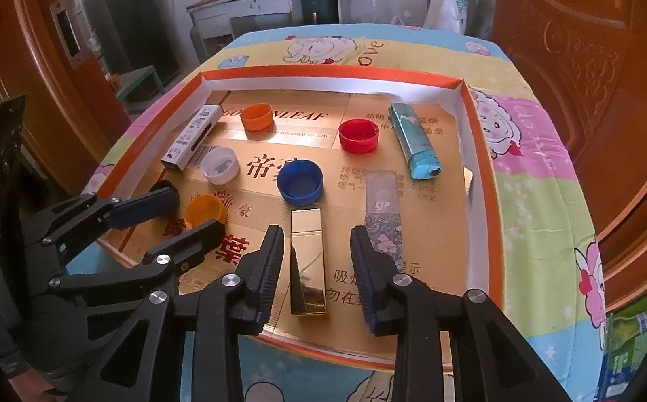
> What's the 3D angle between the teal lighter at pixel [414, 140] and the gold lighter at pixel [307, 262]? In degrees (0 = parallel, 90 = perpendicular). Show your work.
Ends: upper [397, 101]; lower [429, 180]
Axis, lower to upper (right, down, forward): x=0.01, y=-0.80, z=0.60
Other ends: upper [306, 209]; lower [309, 315]
Other axis, lower to upper: x=-0.06, y=-0.82, z=0.57
Result: 5°
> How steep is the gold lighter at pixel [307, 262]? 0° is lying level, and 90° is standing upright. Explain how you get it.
Ends: upper [306, 209]; lower [309, 315]
Axis, lower to upper (right, down, forward): x=-0.06, y=-0.82, z=0.57
Up: x=-0.09, y=-0.54, z=-0.84
Result: 1°
